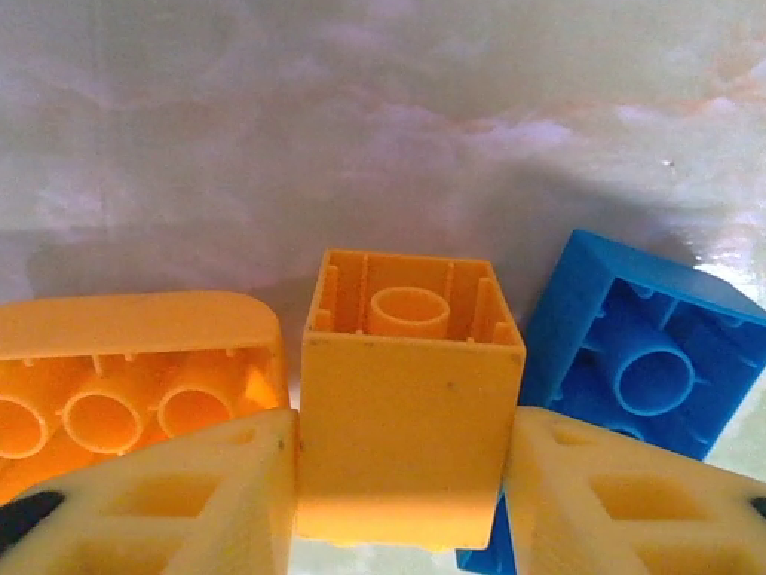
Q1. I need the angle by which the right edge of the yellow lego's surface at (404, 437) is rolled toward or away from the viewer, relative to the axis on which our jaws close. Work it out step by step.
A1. Normal (right, down, forward): x=0.01, y=0.39, z=-0.92
Line between the fingertips: x=1.00, y=0.01, z=-0.04
Result: Away by 3 degrees.

